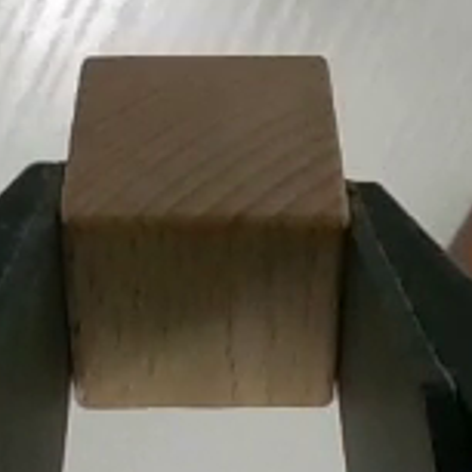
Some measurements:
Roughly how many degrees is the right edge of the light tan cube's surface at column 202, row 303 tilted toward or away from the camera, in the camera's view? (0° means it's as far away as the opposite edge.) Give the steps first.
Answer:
Normal (right, down, forward): (0.00, 0.71, -0.71)
Result: 2° toward the camera
